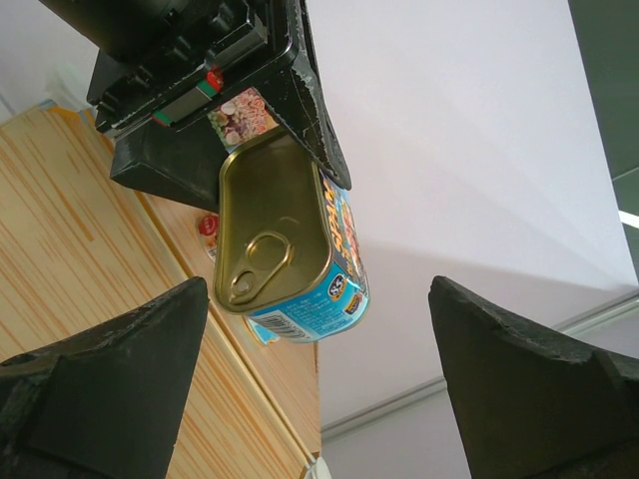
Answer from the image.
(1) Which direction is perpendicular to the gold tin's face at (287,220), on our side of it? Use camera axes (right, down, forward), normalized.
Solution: (-0.42, -0.48, -0.77)
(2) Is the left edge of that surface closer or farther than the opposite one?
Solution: farther
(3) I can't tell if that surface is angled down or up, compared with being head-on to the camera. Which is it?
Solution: up
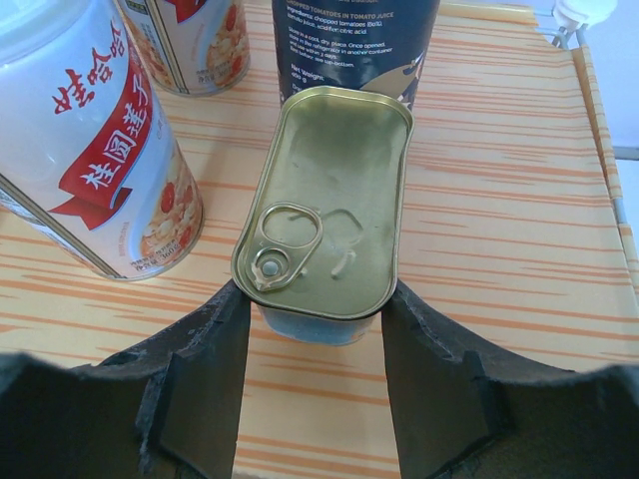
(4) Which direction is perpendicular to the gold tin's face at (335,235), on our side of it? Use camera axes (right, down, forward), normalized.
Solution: (-0.01, -0.46, -0.89)
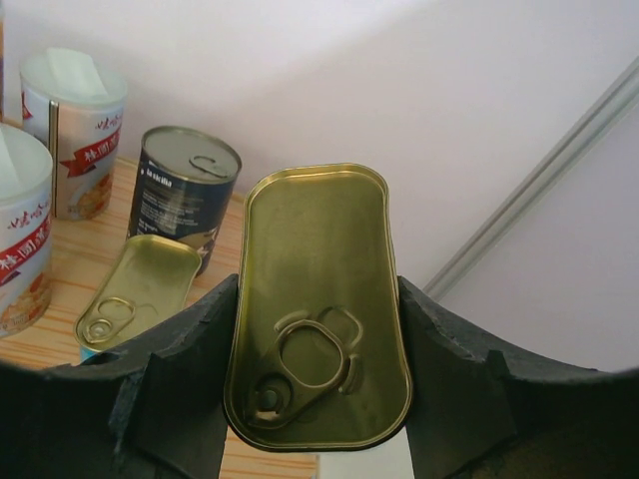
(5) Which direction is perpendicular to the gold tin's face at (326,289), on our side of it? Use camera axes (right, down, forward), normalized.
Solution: (-0.11, -0.53, -0.84)
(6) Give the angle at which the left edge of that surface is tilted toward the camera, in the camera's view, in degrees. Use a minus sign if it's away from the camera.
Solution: -6
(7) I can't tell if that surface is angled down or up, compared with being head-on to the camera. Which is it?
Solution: up
